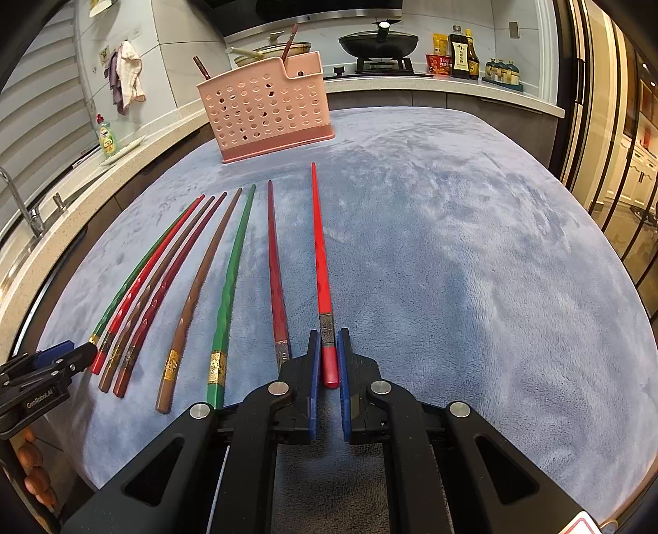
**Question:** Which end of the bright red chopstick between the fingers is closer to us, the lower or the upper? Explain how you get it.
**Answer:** Ends: upper [312, 162]; lower [332, 389]
Axis, lower to upper (right, down, forward): [-0.08, -0.69, 0.72]
Result: Lower

